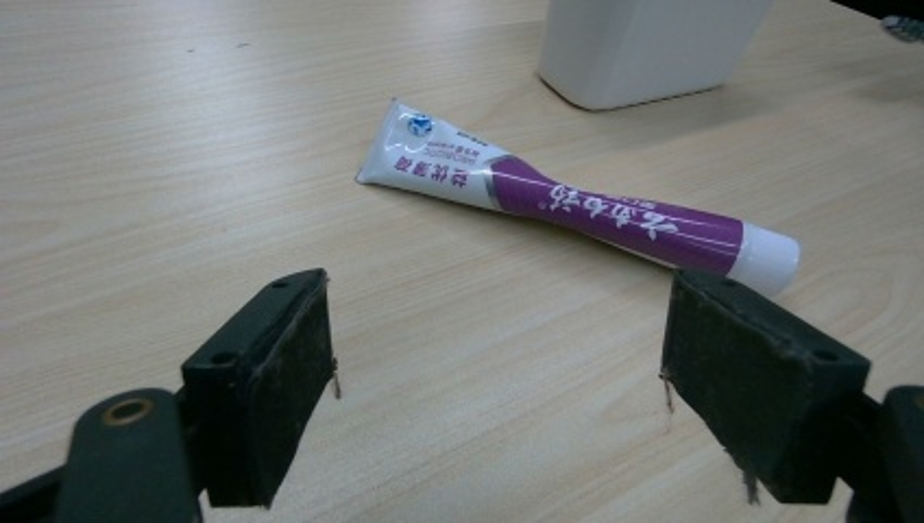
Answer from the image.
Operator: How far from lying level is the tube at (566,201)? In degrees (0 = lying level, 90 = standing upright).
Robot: 0°
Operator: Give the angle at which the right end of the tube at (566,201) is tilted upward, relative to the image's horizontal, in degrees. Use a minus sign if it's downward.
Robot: -18
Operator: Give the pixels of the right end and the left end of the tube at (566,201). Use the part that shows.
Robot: (794,275) and (367,139)
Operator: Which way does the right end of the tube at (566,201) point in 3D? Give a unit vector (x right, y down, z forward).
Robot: [0.91, 0.33, -0.23]
